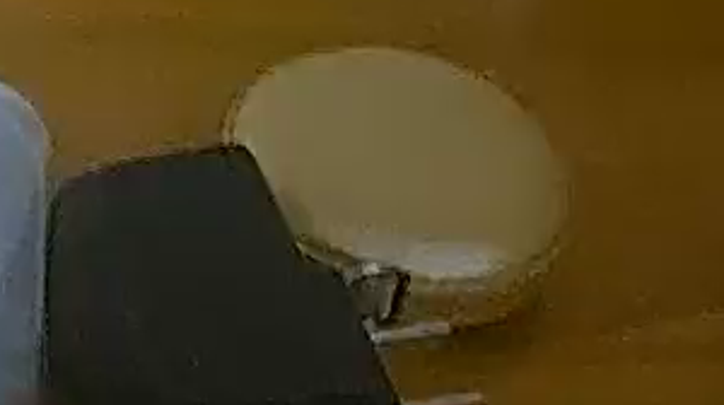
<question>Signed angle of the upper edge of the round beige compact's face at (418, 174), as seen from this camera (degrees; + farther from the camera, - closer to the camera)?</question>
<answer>49</answer>
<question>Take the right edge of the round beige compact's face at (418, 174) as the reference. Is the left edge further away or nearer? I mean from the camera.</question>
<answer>nearer</answer>
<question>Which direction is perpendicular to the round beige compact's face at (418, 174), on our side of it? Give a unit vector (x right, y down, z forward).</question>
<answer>[0.22, -0.72, -0.66]</answer>
